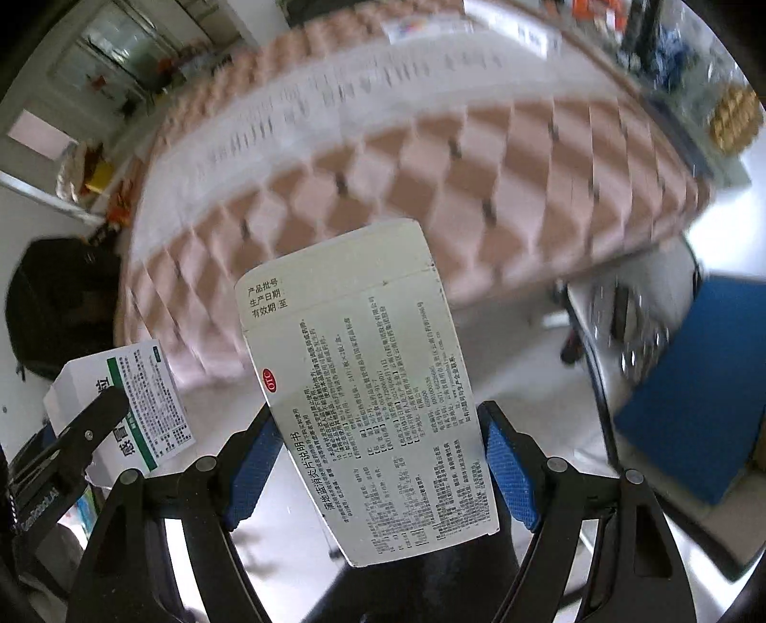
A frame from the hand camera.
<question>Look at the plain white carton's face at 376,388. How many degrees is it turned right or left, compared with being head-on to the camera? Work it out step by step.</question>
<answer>Normal (right, down, forward): [0.02, 0.02, -1.00]
Result: 0°</answer>
